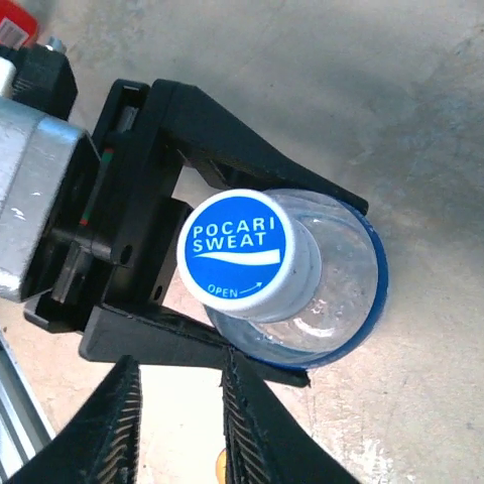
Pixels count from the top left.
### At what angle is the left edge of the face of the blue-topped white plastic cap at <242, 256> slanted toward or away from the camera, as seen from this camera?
13 degrees away

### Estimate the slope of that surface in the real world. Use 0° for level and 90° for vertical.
7 degrees

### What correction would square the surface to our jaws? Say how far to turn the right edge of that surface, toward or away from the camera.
turn it 21 degrees away from the camera

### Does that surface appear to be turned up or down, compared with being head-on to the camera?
up

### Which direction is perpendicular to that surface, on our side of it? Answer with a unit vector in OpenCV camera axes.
x=-0.23, y=-0.18, z=-0.96

